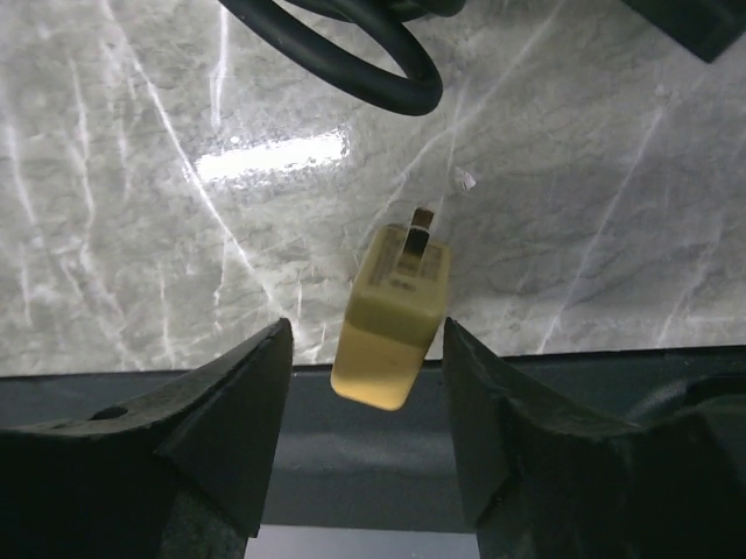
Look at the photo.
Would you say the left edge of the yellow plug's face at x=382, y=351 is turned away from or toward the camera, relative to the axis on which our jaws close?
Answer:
away from the camera
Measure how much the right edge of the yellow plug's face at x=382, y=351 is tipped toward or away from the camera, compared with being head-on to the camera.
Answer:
toward the camera by 15 deg
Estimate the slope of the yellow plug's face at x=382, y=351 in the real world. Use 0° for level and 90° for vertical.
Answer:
1 deg
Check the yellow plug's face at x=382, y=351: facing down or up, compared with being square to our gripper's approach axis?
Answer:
up
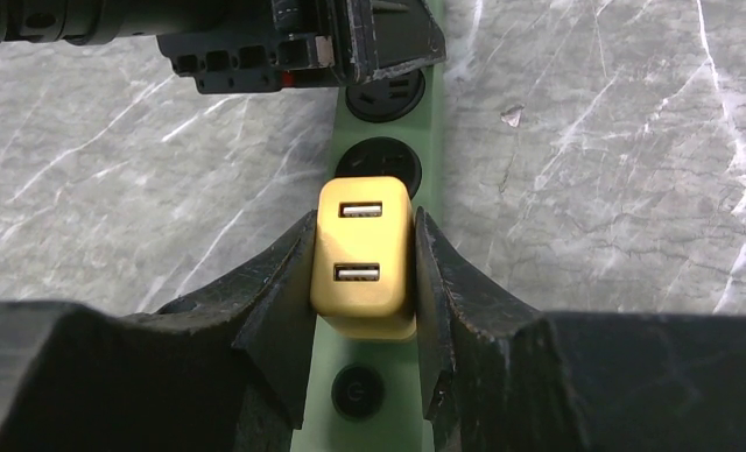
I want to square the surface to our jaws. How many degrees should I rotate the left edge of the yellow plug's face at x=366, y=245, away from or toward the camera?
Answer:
turn it toward the camera by 7 deg
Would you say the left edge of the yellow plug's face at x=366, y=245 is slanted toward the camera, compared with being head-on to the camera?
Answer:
nope
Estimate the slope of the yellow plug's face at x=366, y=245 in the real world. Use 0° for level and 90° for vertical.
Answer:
6 deg
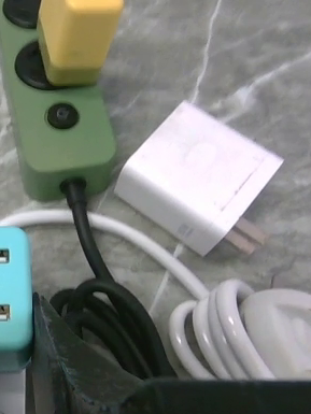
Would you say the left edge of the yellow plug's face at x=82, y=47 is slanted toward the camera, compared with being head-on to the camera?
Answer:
yep
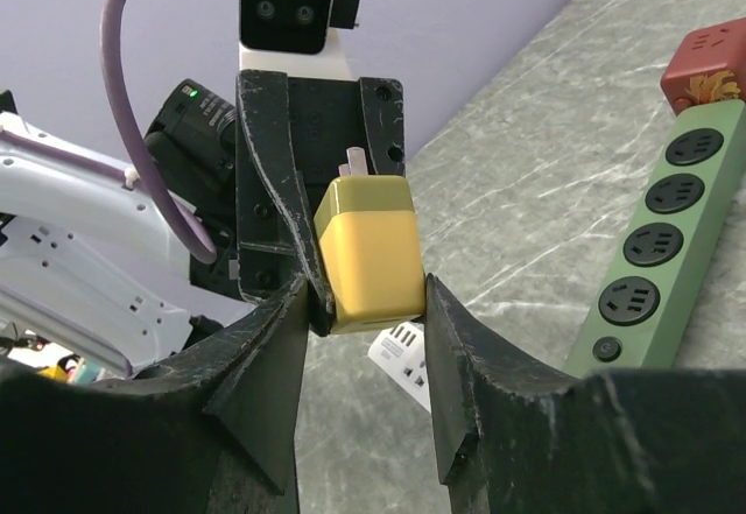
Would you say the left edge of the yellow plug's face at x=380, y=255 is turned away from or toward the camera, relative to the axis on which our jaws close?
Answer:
toward the camera
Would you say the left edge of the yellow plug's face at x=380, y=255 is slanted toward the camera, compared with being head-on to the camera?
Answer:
yep
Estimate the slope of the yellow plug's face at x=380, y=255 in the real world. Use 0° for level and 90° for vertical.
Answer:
68 deg
